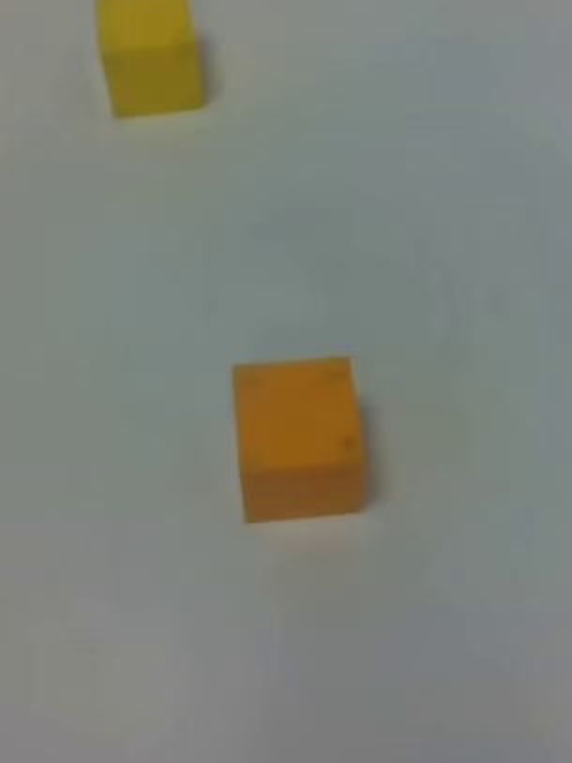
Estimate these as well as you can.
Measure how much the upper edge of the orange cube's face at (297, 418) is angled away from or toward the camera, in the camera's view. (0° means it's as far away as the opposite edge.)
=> 28 degrees away
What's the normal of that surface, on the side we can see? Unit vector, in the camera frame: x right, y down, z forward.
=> x=-0.01, y=-0.49, z=-0.87
